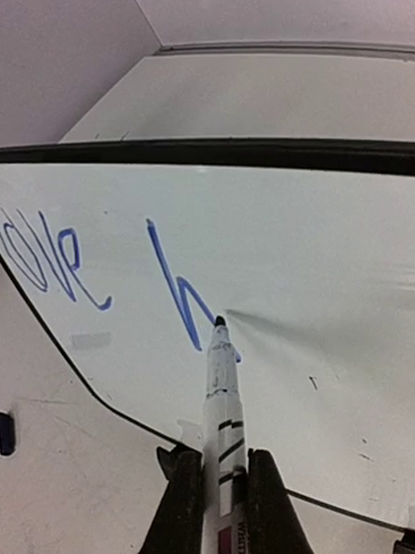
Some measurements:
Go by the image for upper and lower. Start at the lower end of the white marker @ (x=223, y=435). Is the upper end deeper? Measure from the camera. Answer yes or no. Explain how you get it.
Ends: upper (x=222, y=317); lower (x=225, y=553)
Axis, lower to upper (right, down, forward): (0.02, -0.43, 0.90)
Result: yes

